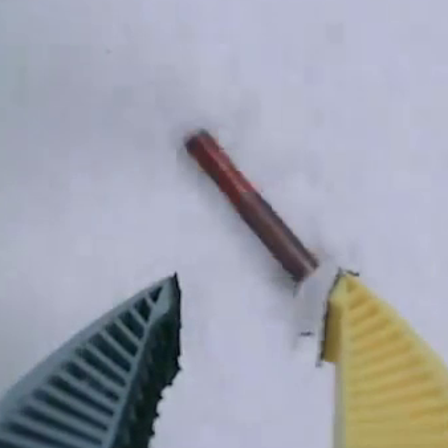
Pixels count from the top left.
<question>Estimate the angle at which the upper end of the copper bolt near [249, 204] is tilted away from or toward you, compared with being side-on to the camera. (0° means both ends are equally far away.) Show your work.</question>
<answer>Ends: upper [190, 135]; lower [308, 274]
Axis, lower to upper (right, down, forward): x=-0.65, y=-0.76, z=-0.02
Result: toward by 2 deg</answer>
